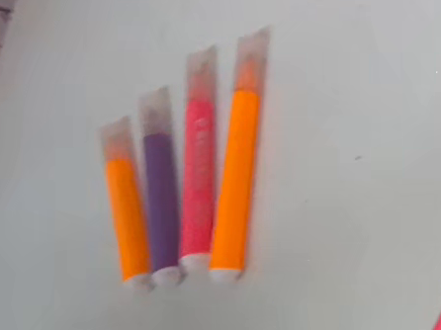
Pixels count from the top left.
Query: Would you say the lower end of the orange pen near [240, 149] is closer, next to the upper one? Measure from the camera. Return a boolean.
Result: True
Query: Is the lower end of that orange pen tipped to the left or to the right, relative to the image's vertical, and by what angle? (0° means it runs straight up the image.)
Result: 7° to the left.
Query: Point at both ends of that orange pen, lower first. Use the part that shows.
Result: [225, 280] and [255, 28]
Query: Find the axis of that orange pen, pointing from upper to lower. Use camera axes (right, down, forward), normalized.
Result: (-0.09, 0.93, -0.36)
